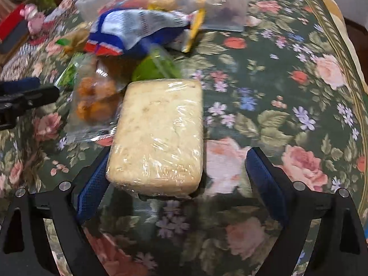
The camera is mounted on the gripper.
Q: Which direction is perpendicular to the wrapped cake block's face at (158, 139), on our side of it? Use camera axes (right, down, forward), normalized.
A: [-0.06, -0.41, -0.91]
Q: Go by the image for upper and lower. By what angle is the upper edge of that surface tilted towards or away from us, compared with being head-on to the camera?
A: Away by 24 degrees.
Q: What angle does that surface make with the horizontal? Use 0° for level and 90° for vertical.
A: 5 degrees.
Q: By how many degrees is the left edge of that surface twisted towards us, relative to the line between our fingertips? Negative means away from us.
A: -4
